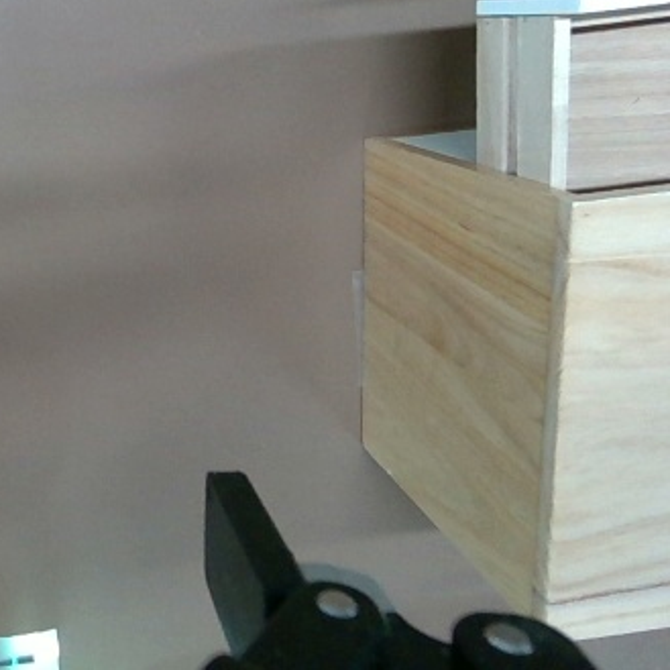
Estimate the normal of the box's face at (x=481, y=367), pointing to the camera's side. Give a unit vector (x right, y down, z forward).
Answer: x=-0.90, y=0.15, z=-0.41
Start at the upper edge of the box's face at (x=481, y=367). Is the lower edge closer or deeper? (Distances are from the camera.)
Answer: Deeper.
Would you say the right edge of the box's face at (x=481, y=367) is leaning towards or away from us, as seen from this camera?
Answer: Towards us.
